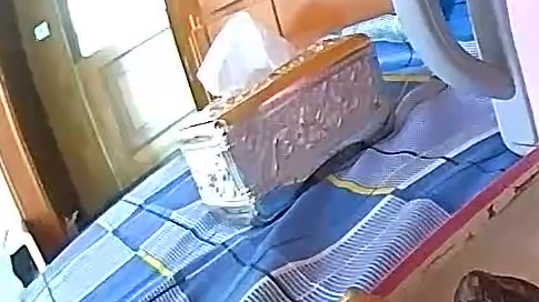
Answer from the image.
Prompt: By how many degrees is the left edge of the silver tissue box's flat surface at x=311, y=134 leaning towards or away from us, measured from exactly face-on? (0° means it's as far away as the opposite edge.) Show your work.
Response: Normal (right, down, forward): (0.45, -0.02, -0.89)
Result: Towards us by 30 degrees

